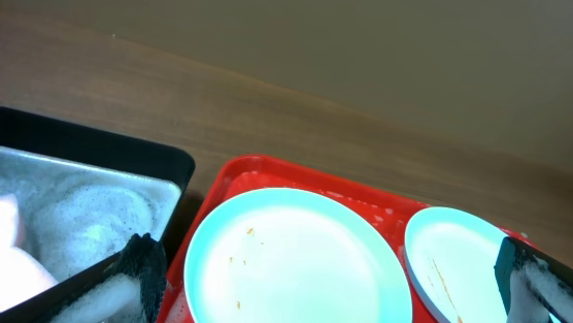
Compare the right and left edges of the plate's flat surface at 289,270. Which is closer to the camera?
The left edge
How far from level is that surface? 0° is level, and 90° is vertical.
2 degrees
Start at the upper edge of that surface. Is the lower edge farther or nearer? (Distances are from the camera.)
Nearer
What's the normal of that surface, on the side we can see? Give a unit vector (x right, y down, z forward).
[0.27, -0.76, -0.59]
